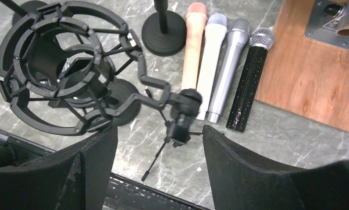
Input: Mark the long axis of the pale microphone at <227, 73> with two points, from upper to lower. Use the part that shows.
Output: <243, 18> and <212, 122>
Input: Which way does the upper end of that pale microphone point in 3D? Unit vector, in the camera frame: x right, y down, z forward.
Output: x=0.30, y=-0.95, z=0.03
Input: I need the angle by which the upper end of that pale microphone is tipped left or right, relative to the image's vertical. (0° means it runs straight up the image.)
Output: 17 deg right
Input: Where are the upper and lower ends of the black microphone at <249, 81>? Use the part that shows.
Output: <265, 27> and <234, 129>
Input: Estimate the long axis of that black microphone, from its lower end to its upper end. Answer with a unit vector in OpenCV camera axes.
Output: x=0.31, y=-0.95, z=0.03
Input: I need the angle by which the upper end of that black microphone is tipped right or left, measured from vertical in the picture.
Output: 17 deg right
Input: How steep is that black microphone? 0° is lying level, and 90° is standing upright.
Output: 1 deg
